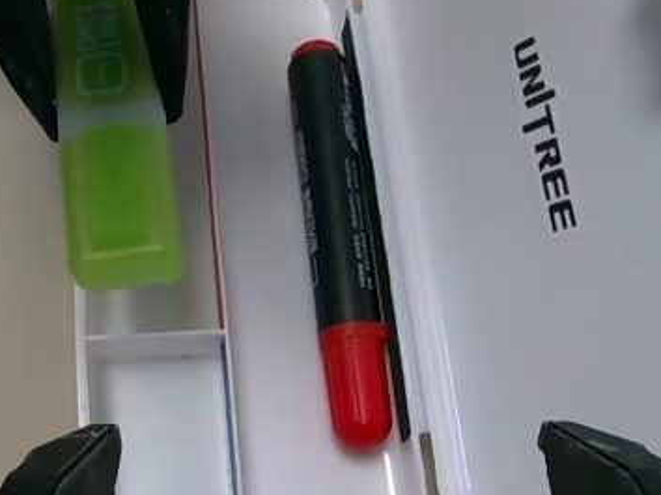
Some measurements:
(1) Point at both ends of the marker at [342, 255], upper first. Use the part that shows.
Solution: [312, 41] and [369, 450]
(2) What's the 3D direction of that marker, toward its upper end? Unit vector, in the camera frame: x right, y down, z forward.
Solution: x=-0.13, y=-0.90, z=0.42
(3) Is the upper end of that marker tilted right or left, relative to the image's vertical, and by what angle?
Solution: Left by 8 deg.
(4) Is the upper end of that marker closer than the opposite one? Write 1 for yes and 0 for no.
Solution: 0
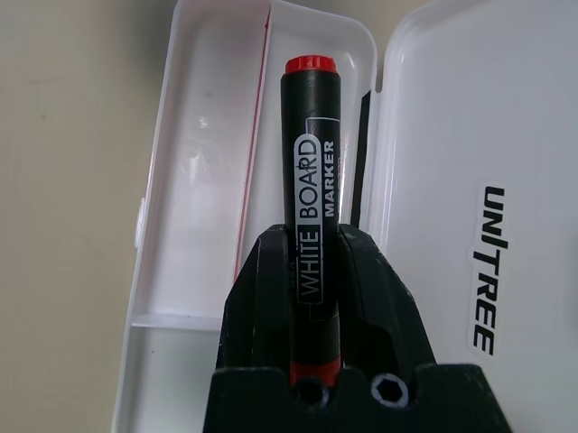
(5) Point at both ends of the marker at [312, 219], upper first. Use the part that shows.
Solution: [308, 55] and [314, 386]
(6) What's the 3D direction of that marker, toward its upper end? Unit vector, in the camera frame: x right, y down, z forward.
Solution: x=-0.03, y=-1.00, z=-0.10
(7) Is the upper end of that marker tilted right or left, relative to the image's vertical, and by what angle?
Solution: Left by 1 deg.
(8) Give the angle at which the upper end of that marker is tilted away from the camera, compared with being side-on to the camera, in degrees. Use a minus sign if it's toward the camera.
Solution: -8
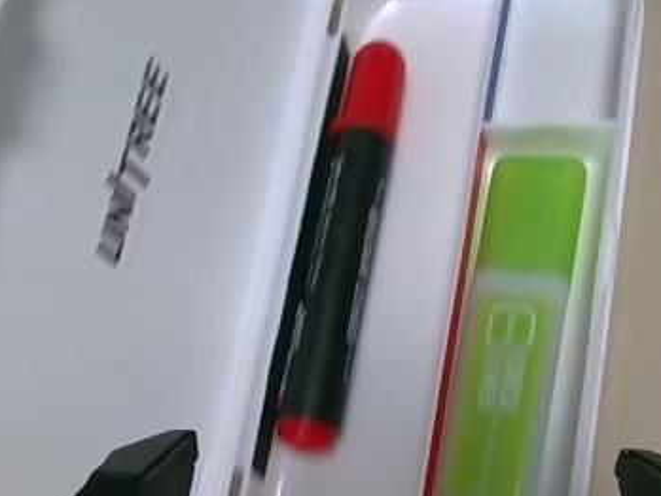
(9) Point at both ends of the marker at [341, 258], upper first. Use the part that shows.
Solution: [383, 42] and [304, 451]
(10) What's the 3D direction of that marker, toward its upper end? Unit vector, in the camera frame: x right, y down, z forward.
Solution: x=0.18, y=-0.89, z=0.42
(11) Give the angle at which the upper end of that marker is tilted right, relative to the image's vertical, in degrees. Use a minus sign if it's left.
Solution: 11
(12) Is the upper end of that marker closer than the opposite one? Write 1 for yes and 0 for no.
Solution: 0
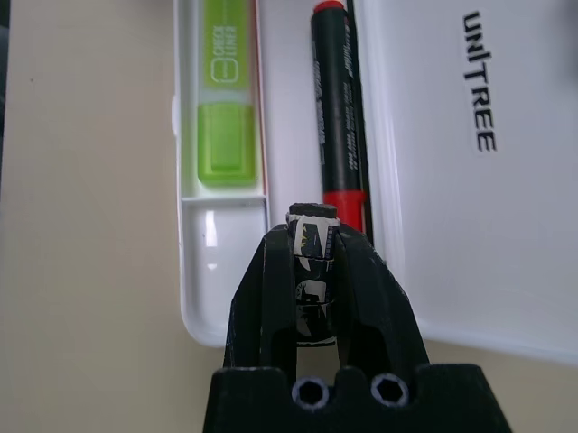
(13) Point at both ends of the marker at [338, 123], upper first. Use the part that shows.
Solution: [328, 0] and [345, 231]
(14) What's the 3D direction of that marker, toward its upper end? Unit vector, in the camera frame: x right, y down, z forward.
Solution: x=-0.05, y=-0.99, z=0.09
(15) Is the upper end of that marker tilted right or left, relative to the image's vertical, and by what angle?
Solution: Left by 4 deg.
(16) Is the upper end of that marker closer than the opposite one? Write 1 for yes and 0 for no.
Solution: 0
